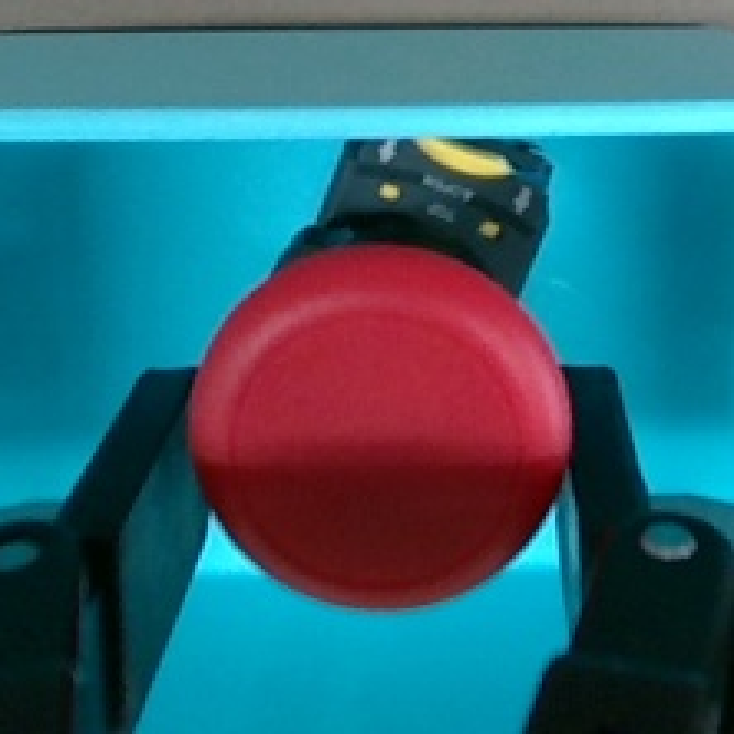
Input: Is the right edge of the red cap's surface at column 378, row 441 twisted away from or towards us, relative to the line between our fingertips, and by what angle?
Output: 1° towards us
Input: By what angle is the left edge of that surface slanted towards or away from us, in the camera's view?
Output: 5° away from us
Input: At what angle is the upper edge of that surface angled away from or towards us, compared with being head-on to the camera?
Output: 25° towards us
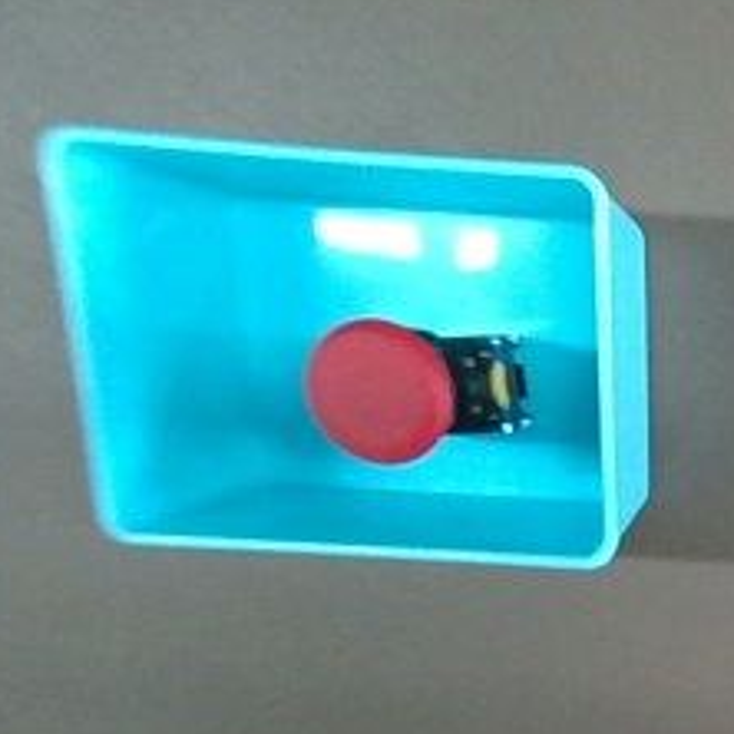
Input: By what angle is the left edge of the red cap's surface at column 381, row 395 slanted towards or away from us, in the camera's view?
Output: 20° away from us
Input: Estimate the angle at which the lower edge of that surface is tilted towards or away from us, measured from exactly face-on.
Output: 1° away from us
